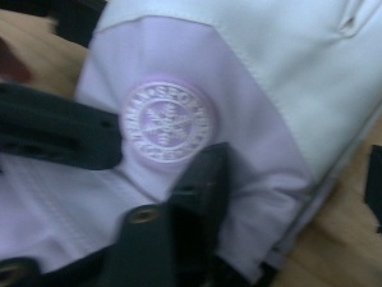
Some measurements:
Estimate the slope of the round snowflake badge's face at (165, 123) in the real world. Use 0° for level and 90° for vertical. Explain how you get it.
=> Normal (right, down, forward): [-0.16, 0.23, -0.96]
Up: [-0.37, -0.39, -0.84]
Result: 39°.
